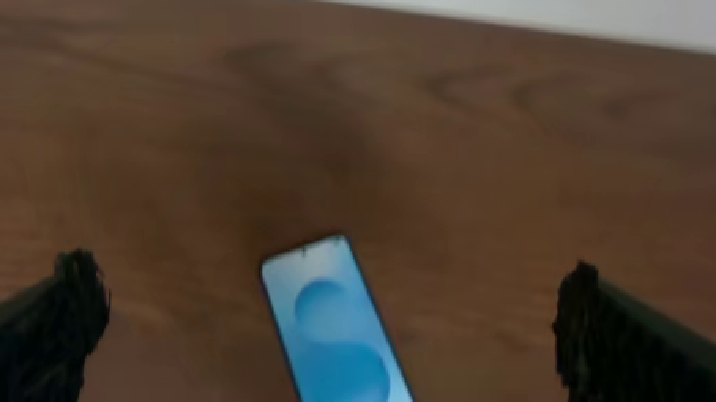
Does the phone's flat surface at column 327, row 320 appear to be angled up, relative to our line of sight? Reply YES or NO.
YES
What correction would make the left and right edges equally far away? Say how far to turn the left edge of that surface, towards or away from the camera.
turn it away from the camera by 7 degrees
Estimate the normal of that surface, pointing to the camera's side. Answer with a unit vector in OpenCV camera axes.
x=0.18, y=-0.38, z=-0.91
